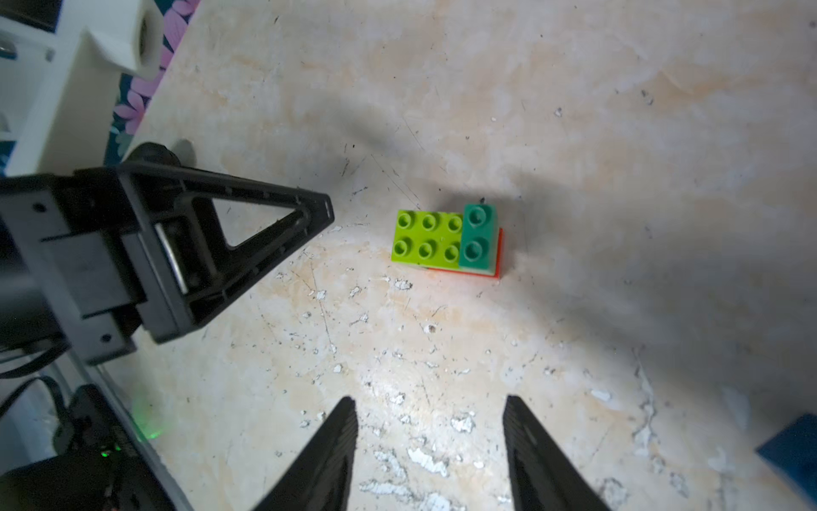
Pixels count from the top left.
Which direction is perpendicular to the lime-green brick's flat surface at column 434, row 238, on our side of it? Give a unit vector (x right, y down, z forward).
(-0.31, -0.02, -0.95)
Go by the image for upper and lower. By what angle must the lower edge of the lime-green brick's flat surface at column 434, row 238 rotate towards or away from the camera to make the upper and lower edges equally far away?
turn it away from the camera by 5 degrees
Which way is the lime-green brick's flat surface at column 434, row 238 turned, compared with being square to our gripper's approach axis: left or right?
left
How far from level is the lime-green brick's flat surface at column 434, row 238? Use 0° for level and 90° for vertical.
8 degrees
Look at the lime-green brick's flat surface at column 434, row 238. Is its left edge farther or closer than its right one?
farther
